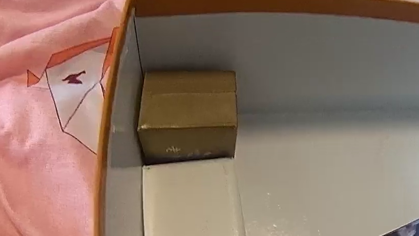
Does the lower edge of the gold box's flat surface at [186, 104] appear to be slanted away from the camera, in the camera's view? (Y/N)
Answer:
N
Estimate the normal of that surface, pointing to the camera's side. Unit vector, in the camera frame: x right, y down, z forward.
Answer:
(0.02, -0.55, -0.84)
